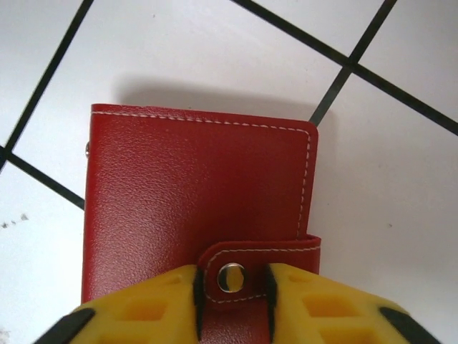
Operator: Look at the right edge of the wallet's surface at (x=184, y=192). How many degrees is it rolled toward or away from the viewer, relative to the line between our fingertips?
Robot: 1 degree away.
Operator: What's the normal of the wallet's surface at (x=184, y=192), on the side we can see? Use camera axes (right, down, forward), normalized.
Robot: x=0.00, y=0.06, z=-1.00
